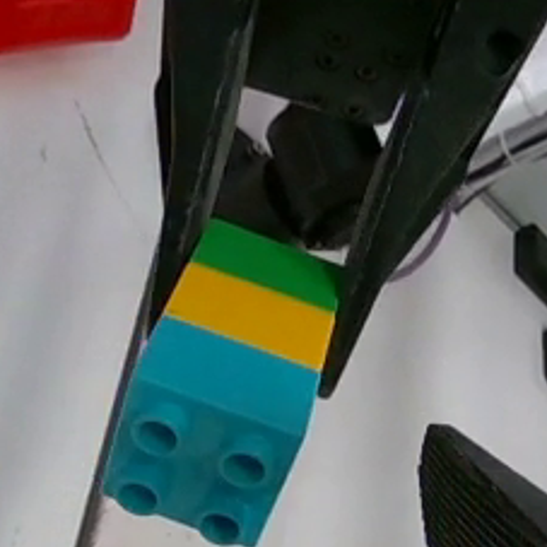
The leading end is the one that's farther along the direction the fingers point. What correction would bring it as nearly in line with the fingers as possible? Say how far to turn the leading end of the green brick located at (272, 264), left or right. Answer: Turn it 72° right.
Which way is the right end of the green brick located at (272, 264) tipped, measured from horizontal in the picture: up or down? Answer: Down.
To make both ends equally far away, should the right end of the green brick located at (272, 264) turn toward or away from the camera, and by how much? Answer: Turn it 3° away from the camera.
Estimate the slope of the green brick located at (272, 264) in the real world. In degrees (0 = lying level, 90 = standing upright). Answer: 35°.
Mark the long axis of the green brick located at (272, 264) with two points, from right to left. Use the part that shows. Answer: (342, 290) and (201, 238)
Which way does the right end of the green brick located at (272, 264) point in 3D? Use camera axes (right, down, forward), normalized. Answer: (0.94, 0.34, -0.05)
